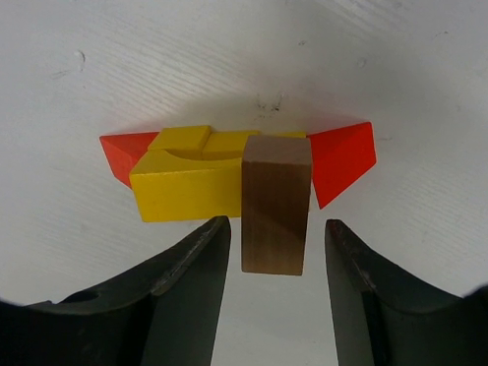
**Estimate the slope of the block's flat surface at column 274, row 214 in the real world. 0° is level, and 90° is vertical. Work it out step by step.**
Normal (right, down, forward): x=-0.10, y=0.47, z=-0.88
Up: x=-0.11, y=0.50, z=-0.86
Result: 2°

